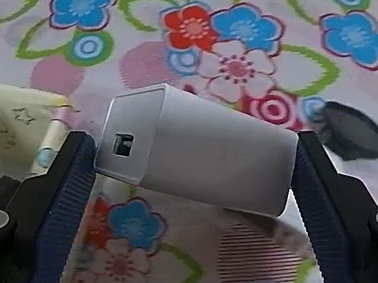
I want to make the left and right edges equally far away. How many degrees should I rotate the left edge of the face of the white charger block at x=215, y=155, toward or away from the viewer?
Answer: Turn it away from the viewer by 32°
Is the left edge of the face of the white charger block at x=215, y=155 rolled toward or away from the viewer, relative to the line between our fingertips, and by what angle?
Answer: Toward the viewer by 28°
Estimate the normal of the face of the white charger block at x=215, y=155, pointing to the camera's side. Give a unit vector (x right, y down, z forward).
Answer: [0.47, 0.07, -0.88]
